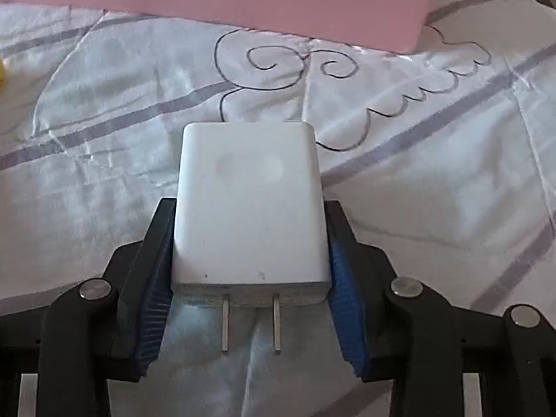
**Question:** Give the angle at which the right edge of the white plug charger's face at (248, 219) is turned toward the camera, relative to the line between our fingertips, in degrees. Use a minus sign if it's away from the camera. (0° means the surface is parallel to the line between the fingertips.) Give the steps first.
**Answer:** Normal (right, down, forward): (0.10, -0.40, -0.91)
Line between the fingertips: (1.00, -0.01, 0.08)
Result: -2

